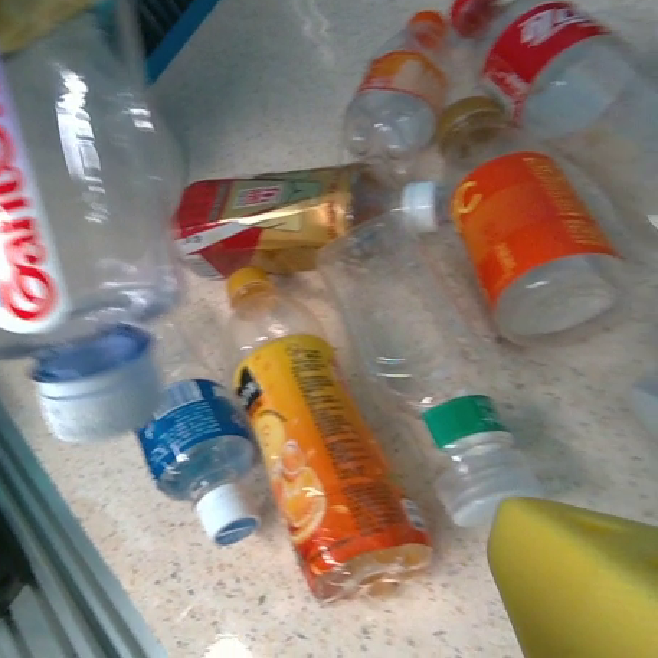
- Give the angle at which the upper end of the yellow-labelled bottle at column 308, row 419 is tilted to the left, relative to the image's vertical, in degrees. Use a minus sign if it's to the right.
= 22
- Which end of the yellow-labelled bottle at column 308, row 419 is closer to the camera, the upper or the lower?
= The lower end
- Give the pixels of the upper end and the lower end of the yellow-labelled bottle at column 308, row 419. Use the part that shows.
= column 247, row 266 and column 377, row 592
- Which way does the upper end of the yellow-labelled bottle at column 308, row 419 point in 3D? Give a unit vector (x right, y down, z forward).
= x=-0.34, y=-0.71, z=0.62
